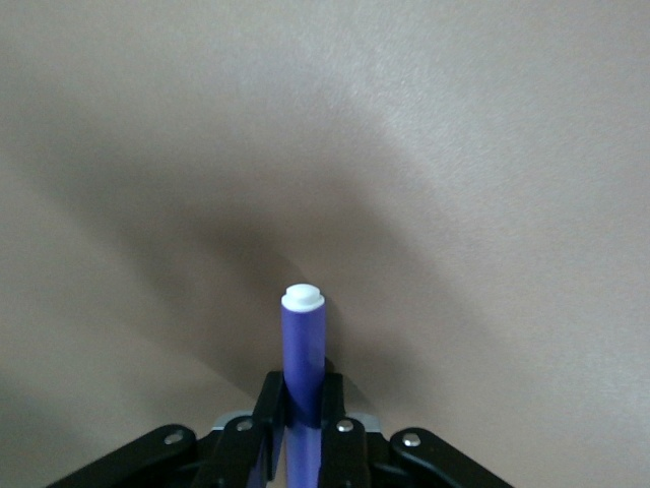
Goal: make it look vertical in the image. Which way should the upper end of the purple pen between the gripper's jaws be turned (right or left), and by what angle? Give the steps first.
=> Ends: upper (302, 284); lower (304, 487)
Result: 0°
